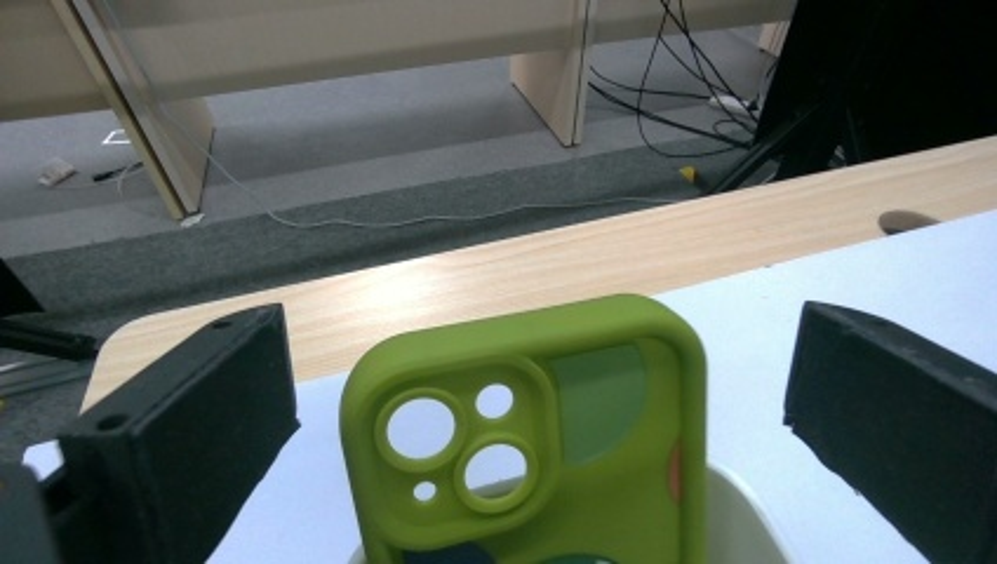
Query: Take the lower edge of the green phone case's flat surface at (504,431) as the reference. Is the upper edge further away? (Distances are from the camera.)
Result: no
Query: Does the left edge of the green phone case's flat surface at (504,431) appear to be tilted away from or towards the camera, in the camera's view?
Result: towards
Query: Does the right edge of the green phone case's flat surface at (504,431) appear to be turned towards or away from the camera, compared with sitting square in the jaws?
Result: away
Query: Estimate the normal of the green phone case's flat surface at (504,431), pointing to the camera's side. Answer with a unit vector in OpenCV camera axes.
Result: [0.19, 0.27, -0.95]
